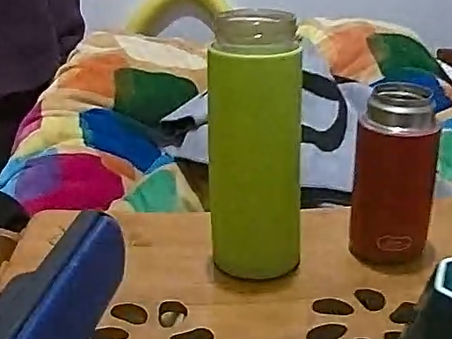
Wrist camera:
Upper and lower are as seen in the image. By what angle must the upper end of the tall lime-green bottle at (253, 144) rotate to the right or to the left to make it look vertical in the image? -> 0 degrees
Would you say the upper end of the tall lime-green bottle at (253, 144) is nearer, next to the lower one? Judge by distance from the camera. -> yes
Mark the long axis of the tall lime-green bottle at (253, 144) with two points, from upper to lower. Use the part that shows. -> (256, 9) and (254, 279)
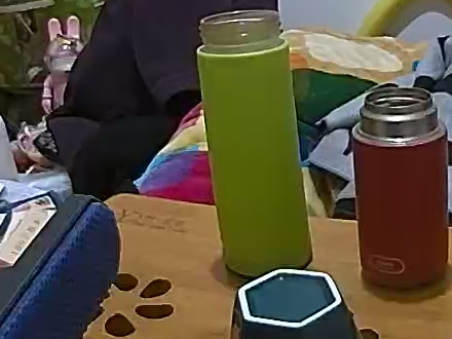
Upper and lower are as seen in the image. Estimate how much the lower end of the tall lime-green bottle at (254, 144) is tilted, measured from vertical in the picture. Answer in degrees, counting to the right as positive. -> 6
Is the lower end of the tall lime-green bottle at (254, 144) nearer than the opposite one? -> no
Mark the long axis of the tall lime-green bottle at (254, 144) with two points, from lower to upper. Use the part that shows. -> (270, 277) and (242, 10)
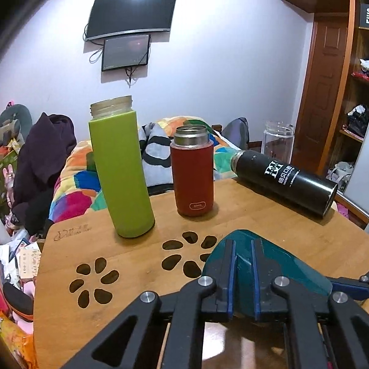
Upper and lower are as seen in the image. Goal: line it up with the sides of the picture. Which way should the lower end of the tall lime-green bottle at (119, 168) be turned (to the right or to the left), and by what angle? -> turn it left by 11 degrees
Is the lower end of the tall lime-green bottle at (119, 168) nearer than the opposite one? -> no
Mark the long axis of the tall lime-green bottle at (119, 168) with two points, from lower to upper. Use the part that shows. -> (138, 236) and (111, 99)
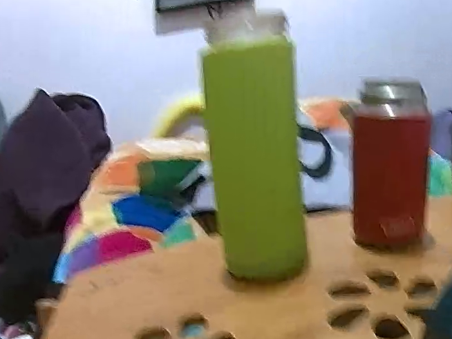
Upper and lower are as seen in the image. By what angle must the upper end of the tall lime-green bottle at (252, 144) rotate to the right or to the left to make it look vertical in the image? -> turn it right by 5 degrees
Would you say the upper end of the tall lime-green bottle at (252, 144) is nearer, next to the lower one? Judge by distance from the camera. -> yes
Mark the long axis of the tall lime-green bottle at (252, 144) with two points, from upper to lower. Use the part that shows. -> (245, 9) and (270, 281)
